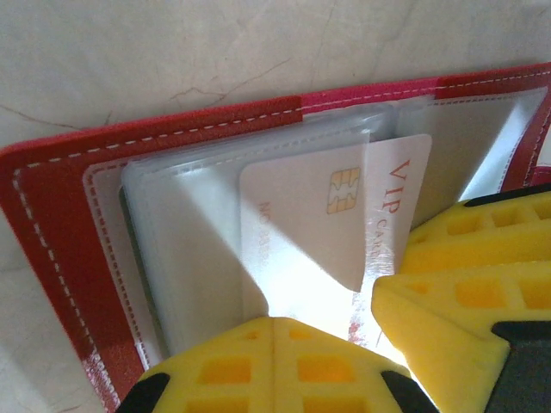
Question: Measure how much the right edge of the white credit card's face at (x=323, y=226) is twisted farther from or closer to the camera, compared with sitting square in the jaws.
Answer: 24° farther from the camera

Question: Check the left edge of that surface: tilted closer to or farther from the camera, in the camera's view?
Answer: closer to the camera

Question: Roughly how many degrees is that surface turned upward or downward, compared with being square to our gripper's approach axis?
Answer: 2° downward

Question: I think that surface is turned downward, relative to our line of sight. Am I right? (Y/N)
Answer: Y

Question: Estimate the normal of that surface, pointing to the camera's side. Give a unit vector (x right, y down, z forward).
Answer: (0.43, 0.43, -0.80)

